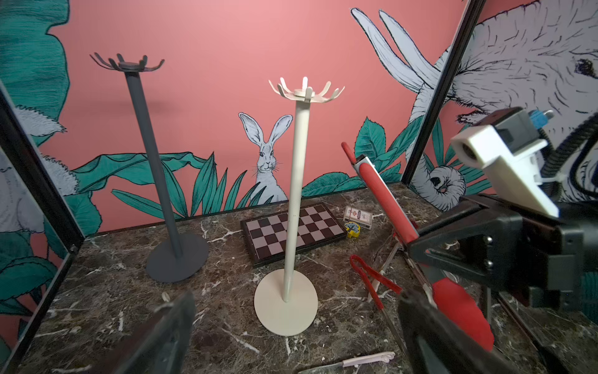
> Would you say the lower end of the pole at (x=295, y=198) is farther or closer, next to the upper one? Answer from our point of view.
farther
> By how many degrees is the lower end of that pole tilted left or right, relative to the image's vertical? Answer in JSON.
{"direction": "left", "degrees": 5}
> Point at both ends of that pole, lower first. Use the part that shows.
(x=285, y=302) and (x=303, y=101)
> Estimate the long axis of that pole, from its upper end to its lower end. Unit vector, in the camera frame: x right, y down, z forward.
[-0.09, 0.85, 0.51]
